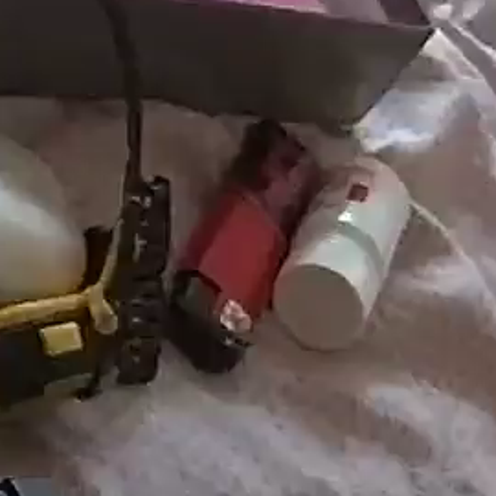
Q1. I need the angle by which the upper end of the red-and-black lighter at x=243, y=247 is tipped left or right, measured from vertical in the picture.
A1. 23 degrees right.

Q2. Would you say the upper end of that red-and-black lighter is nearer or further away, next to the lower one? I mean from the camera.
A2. Further away.

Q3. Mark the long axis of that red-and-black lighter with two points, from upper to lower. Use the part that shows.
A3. x=290, y=129 and x=190, y=363

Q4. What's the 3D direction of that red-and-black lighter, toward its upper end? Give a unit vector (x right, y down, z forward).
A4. x=0.27, y=-0.61, z=0.74

